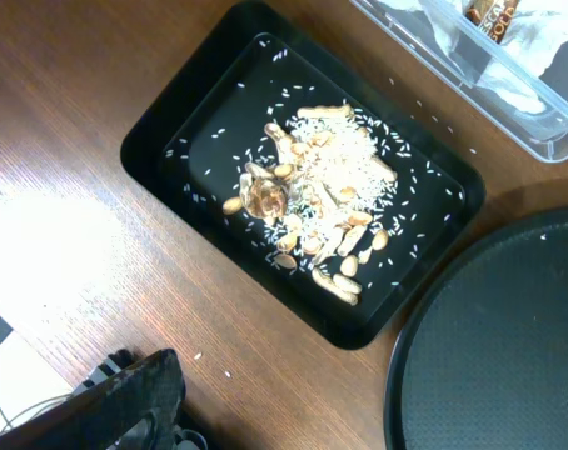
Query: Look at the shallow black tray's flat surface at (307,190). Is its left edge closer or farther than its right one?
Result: Farther
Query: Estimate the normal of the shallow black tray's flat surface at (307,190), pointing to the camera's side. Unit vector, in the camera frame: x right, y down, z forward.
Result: [-0.25, -0.02, -0.97]
